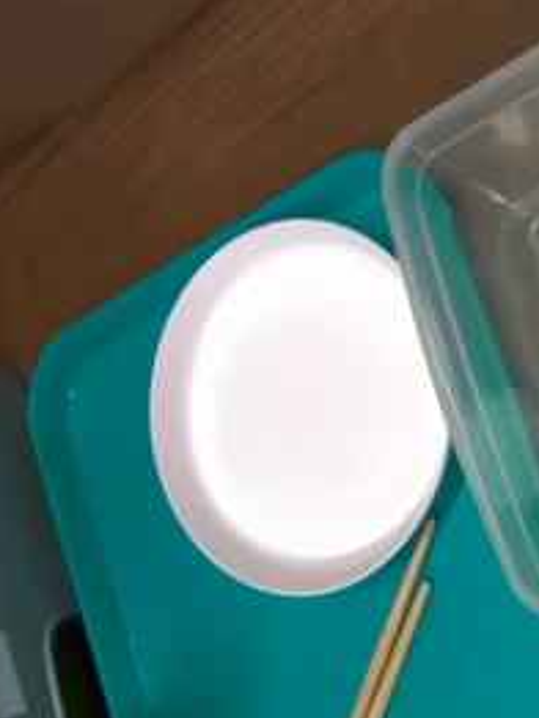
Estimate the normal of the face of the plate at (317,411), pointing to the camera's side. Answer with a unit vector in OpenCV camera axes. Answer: (-0.66, -0.08, -0.75)
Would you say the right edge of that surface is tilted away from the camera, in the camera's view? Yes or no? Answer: no
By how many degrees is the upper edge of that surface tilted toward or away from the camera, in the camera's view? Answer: 2 degrees away
